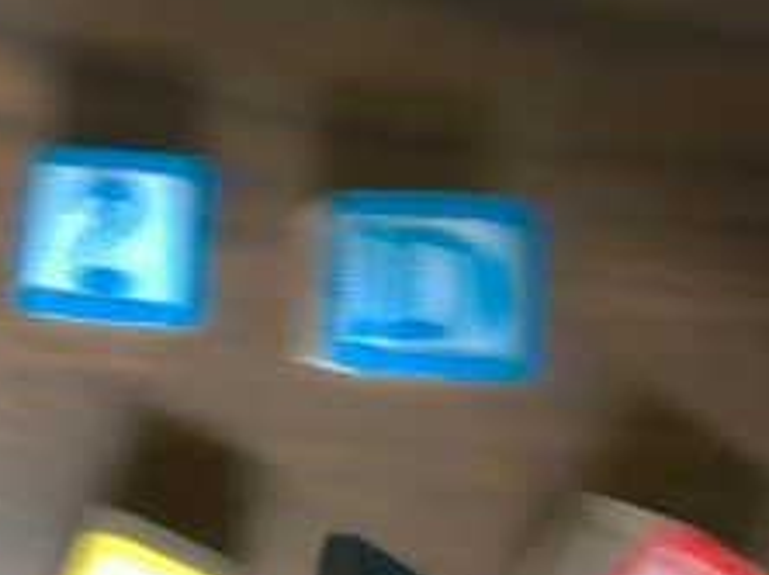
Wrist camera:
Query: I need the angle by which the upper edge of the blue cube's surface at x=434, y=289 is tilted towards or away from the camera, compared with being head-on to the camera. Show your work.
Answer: Normal (right, down, forward): x=0.20, y=-0.06, z=-0.98
Result: away from the camera by 4°
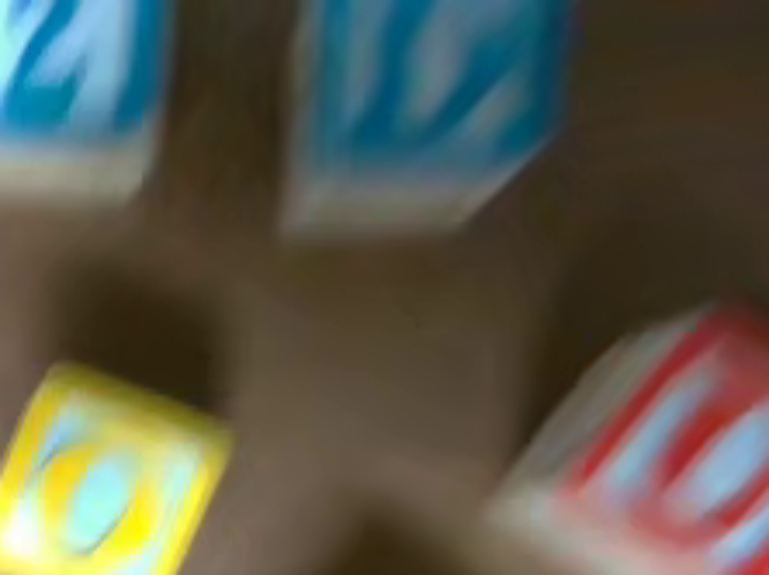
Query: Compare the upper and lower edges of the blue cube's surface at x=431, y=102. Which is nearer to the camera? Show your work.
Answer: Normal (right, down, forward): x=0.16, y=-0.15, z=-0.98
Result: the lower edge
